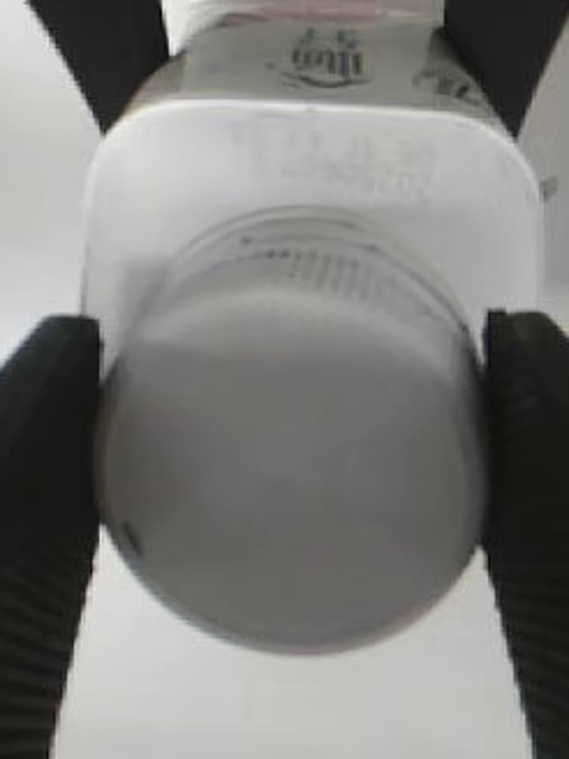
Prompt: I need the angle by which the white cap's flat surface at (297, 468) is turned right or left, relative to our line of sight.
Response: Left by 3 degrees.

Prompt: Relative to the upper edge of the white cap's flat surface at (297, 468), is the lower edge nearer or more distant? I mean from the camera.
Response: More distant.

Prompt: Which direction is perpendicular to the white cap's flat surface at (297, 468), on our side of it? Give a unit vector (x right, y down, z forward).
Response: (-0.07, 0.28, -0.96)

